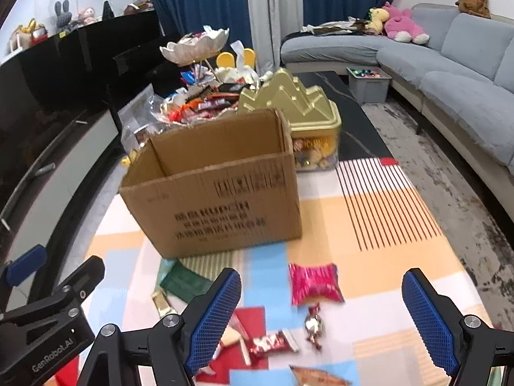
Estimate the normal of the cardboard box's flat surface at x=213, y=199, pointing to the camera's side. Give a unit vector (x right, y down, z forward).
(0.03, 0.66, -0.75)
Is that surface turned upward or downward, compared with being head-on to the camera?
Down.
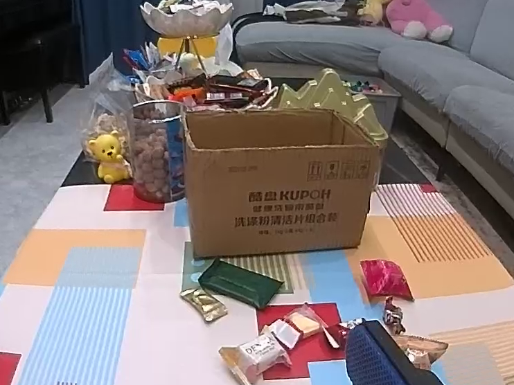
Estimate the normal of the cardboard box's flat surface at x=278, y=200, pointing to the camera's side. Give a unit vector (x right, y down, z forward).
(0.19, 0.49, -0.85)
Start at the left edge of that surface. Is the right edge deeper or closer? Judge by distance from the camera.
Deeper.
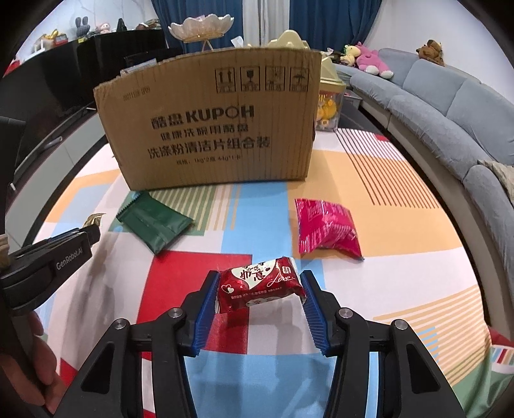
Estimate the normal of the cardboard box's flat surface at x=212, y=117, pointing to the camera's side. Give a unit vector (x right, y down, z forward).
(0.04, 0.73, -0.68)
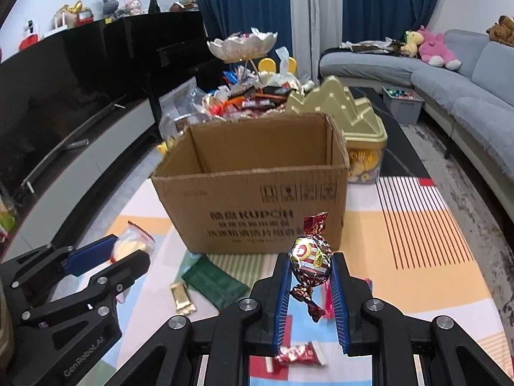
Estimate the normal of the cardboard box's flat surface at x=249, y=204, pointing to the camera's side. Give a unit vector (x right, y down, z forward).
(-0.12, 0.64, -0.75)
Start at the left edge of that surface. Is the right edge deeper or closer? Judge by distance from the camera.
Closer.
